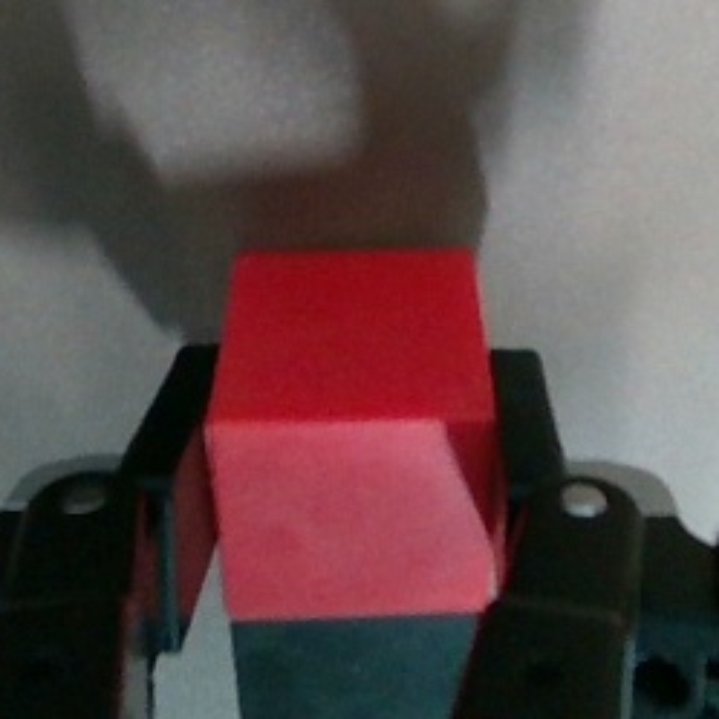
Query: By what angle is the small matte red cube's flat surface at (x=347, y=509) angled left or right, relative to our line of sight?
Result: 3 degrees left
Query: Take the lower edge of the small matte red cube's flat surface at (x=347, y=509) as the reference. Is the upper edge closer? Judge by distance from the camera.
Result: yep
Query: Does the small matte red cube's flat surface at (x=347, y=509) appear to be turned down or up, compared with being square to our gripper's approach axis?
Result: down
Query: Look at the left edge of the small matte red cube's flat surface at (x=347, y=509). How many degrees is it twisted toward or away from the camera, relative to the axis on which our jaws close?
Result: 1 degree toward the camera
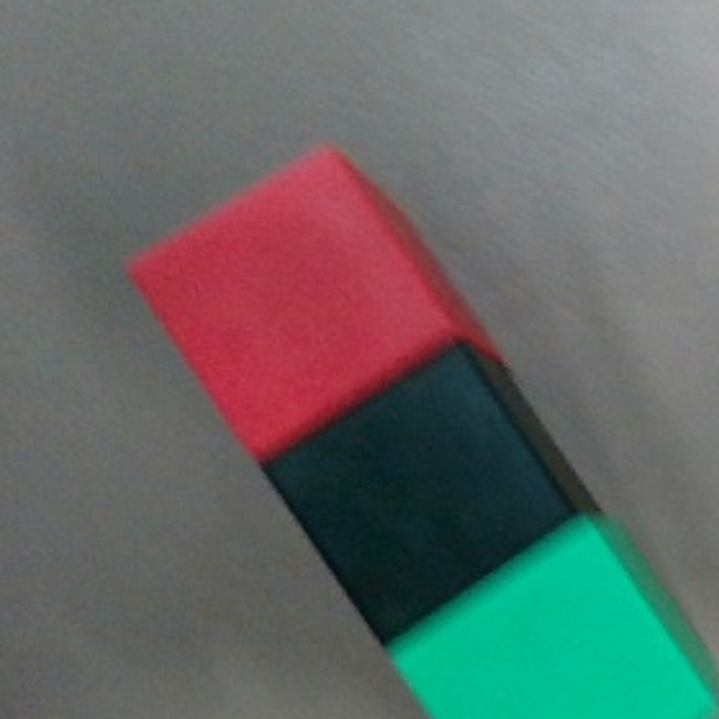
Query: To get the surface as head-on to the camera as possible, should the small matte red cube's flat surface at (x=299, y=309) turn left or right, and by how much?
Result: turn it 22 degrees right
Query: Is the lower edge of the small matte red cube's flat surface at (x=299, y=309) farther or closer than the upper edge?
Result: closer
